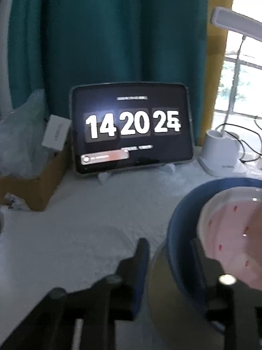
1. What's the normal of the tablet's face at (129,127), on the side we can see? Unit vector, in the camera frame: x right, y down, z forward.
[0.18, 0.04, -0.98]
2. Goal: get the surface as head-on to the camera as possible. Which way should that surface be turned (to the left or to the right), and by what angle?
turn it left by 10°
